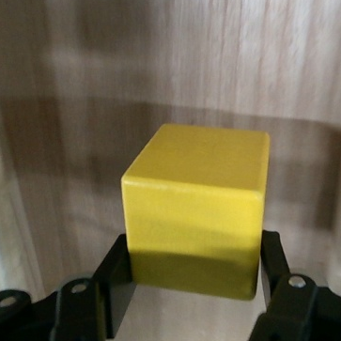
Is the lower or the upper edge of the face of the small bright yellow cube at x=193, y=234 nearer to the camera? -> Upper.
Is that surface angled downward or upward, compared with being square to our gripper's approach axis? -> Down.
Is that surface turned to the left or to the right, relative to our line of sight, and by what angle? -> Left by 15°.
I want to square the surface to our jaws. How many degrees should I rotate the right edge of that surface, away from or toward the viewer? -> Turn it away from the viewer by 8°.
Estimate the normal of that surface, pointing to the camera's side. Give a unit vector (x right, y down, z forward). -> [-0.26, 0.47, -0.84]
